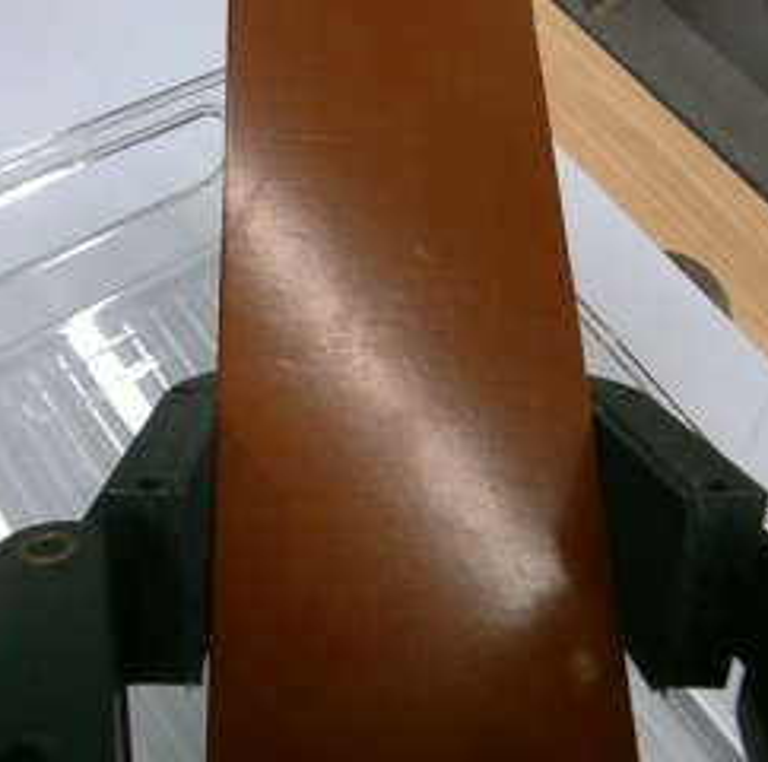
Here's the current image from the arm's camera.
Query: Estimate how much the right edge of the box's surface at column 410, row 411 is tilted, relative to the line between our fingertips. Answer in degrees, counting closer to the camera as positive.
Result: -1
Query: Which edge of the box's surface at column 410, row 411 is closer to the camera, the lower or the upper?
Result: Lower
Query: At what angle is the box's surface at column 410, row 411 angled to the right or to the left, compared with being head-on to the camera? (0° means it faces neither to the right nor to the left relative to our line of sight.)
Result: 8° right
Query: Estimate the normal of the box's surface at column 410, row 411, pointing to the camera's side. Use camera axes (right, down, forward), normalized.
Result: [0.09, -0.26, -0.96]
